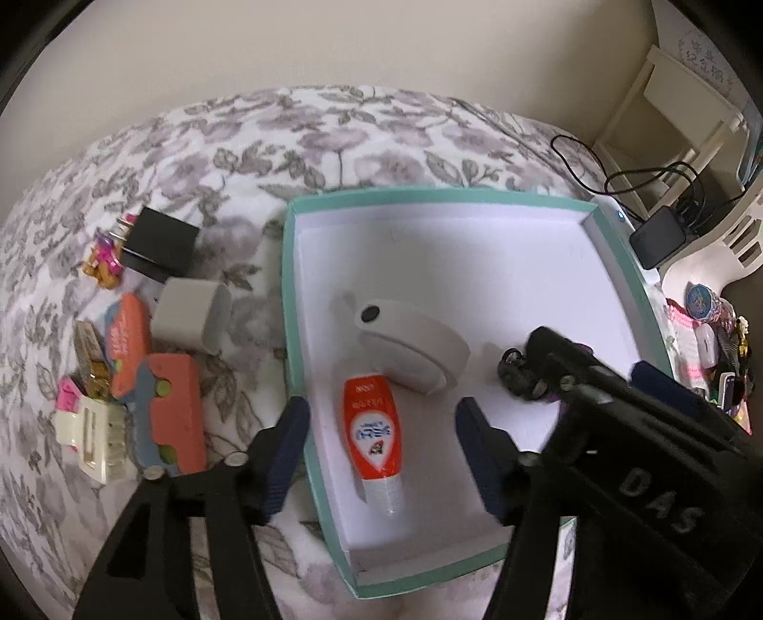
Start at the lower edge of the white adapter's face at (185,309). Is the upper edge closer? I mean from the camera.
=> no
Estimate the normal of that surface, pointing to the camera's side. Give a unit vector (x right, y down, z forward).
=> [0.09, -0.40, -0.91]
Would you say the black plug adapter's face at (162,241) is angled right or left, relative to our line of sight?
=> right
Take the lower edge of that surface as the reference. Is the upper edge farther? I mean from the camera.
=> yes
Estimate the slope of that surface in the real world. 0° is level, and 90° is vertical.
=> 42 degrees
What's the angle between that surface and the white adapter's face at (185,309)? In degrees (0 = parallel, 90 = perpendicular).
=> 43 degrees
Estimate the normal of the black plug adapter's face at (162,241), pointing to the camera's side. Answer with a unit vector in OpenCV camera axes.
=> [0.74, -0.26, -0.62]
